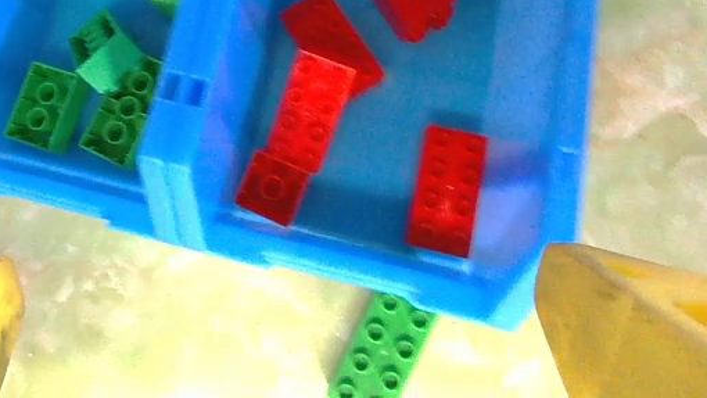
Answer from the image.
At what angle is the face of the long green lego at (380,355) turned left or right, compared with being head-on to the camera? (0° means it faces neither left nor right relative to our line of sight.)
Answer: 3 degrees right.
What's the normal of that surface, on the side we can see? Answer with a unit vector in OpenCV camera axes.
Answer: x=0.01, y=-0.02, z=-1.00
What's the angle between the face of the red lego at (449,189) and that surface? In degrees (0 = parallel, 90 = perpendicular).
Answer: 4 degrees.
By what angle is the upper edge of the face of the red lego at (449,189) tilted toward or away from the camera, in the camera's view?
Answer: 6 degrees away.
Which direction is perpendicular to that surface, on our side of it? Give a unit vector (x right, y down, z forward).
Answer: x=-0.03, y=-0.07, z=-1.00
